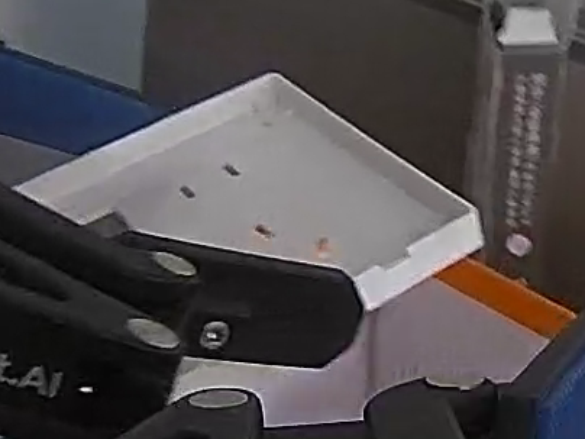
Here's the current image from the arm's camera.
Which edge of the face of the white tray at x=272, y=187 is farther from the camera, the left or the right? left
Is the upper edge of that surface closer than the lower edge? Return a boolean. false
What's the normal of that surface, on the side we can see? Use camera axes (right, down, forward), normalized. x=-0.19, y=-0.78, z=-0.59
